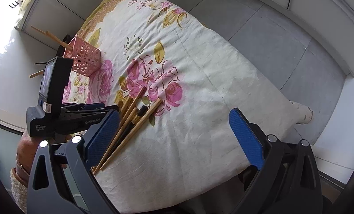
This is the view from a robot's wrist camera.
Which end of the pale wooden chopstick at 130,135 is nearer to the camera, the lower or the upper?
Upper
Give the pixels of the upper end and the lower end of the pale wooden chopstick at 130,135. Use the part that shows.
160,99 and 100,169
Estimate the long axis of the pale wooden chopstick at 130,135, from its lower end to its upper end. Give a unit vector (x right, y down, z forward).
(0.64, -0.75, -0.20)
